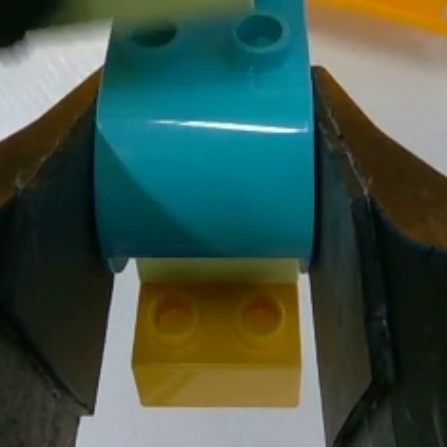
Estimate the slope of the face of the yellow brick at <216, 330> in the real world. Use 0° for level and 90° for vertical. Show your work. Normal (right, down, forward): x=-0.07, y=-0.26, z=-0.96
Up: x=-0.01, y=0.03, z=-1.00
Result: 17 deg.
